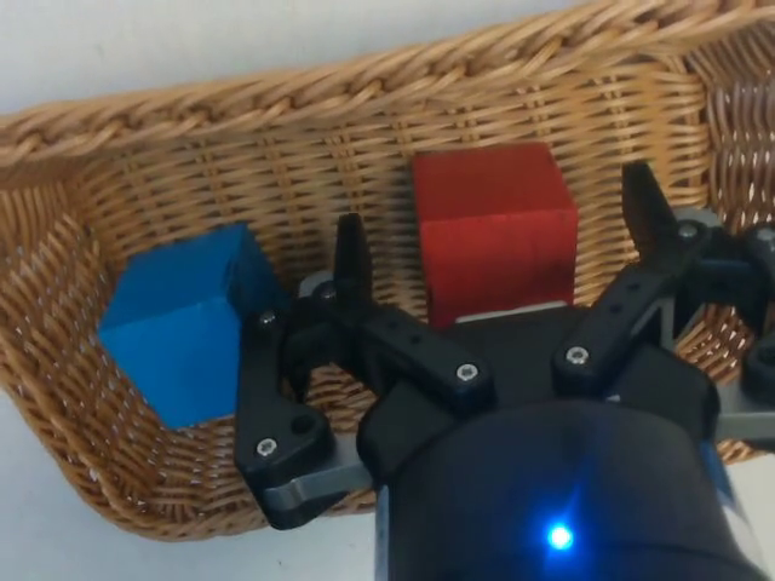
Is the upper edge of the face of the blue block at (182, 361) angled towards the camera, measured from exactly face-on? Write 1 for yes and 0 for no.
1
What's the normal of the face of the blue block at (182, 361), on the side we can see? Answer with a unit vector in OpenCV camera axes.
x=0.02, y=0.57, z=-0.82
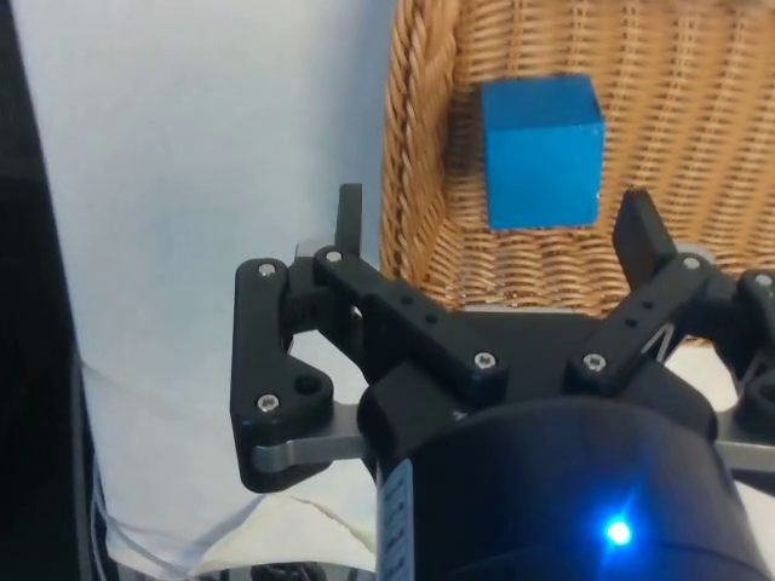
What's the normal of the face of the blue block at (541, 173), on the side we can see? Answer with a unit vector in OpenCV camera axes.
x=-0.07, y=0.63, z=-0.78
